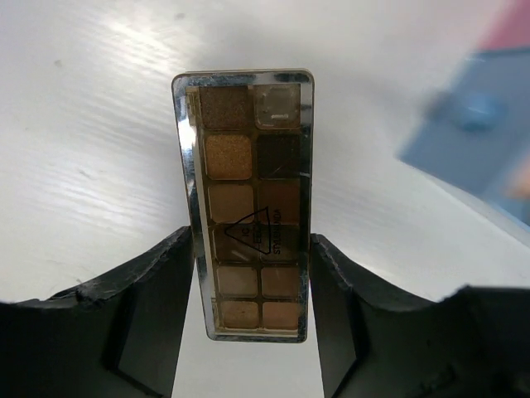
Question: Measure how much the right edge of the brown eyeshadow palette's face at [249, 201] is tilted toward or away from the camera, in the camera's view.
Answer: toward by 6 deg

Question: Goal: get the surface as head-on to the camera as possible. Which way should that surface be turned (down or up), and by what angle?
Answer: turn it up by 24 deg

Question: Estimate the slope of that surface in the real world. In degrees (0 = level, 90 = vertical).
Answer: 11 deg

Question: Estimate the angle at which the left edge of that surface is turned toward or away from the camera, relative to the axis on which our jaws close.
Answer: away by 3 deg

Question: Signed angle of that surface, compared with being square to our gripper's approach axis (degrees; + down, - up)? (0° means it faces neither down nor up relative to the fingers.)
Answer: -27

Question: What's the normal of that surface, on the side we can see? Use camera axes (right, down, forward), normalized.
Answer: [-0.05, 0.39, -0.92]

